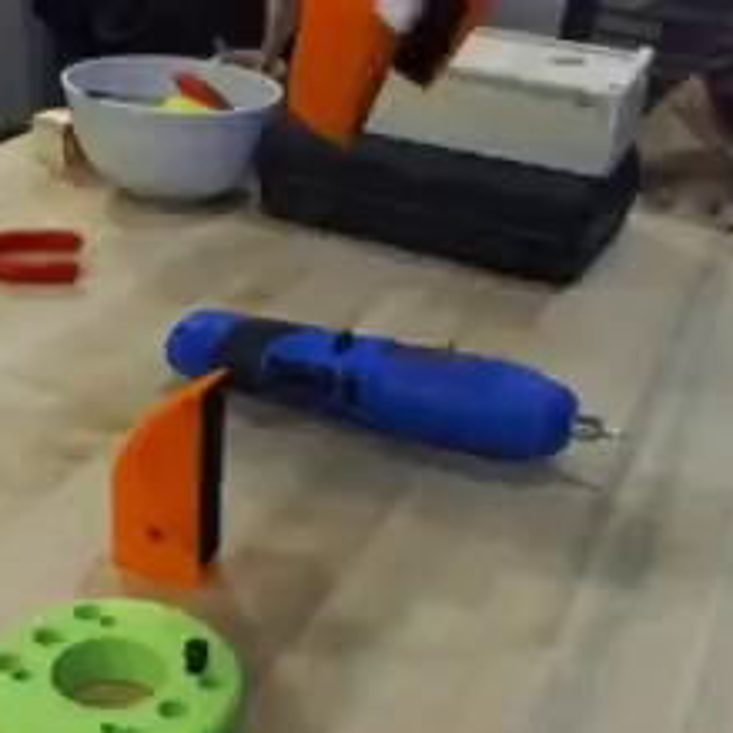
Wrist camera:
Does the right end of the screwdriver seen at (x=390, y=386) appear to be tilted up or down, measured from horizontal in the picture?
down

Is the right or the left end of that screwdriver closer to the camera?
the right end

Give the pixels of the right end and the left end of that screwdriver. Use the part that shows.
(x=612, y=438) and (x=168, y=333)

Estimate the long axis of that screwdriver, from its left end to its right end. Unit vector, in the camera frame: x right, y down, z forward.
(0.93, 0.22, -0.28)

